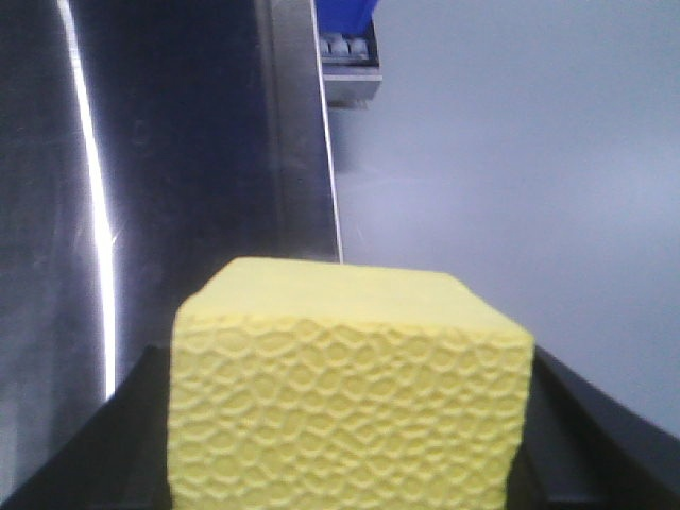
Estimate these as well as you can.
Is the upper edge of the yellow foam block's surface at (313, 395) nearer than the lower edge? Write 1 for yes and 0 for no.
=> 1
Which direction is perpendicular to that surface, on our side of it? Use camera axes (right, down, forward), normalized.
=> [0.10, 0.21, -0.97]
